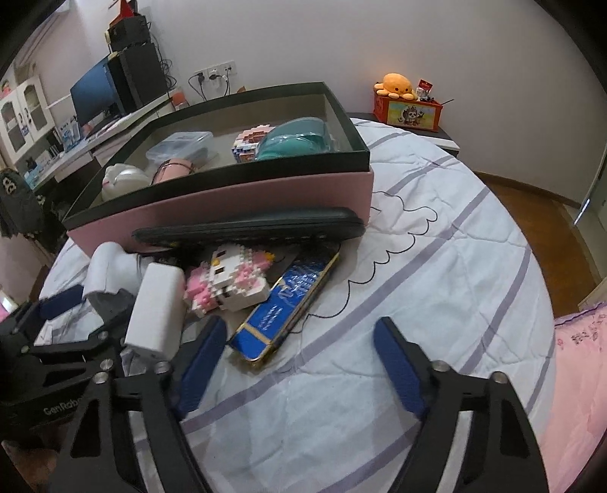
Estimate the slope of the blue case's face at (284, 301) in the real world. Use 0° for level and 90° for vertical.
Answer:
3°.
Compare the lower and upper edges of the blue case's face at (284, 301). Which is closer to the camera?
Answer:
The lower edge.
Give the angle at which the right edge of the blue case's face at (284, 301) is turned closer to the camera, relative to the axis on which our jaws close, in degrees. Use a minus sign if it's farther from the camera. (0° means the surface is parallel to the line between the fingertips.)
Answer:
4
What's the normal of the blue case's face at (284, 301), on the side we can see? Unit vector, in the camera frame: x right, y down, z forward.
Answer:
(-0.06, -0.63, -0.78)
